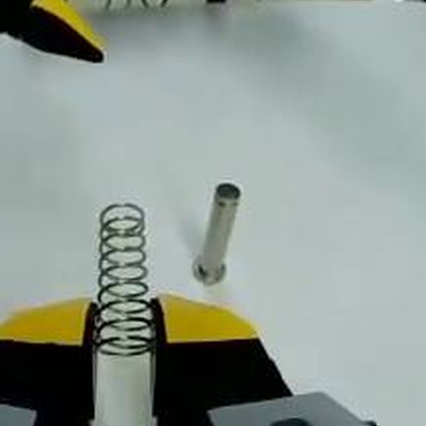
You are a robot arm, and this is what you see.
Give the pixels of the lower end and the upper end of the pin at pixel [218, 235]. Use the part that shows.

[205, 287] and [230, 182]

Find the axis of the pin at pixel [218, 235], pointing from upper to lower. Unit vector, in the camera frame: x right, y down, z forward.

[-0.13, 0.69, 0.71]

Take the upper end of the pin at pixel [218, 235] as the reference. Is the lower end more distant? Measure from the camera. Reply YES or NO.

YES

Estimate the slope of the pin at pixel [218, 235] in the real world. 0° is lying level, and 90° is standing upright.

89°.

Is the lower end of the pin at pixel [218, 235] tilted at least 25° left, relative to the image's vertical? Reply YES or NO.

NO

